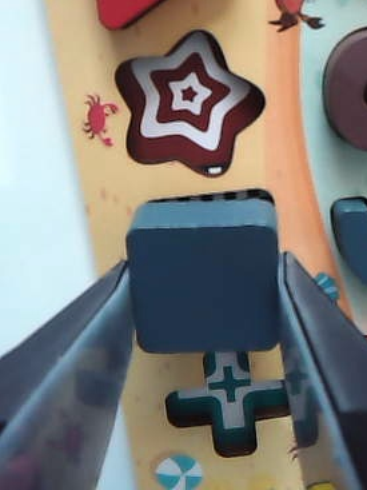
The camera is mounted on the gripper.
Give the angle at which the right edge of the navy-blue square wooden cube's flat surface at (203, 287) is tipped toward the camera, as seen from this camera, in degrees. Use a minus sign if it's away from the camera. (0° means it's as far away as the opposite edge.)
5
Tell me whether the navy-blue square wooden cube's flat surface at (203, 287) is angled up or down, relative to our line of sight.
down
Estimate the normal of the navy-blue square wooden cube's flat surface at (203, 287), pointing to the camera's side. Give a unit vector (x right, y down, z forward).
(-0.12, 0.40, -0.91)
